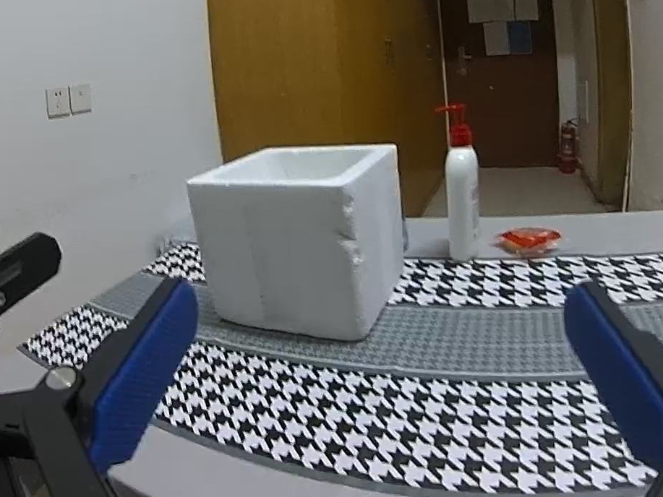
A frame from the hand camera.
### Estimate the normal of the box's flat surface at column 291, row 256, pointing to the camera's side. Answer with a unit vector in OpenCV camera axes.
[-0.36, 0.40, -0.84]

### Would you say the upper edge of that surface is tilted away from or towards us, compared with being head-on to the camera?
towards us

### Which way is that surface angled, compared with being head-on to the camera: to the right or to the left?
to the left

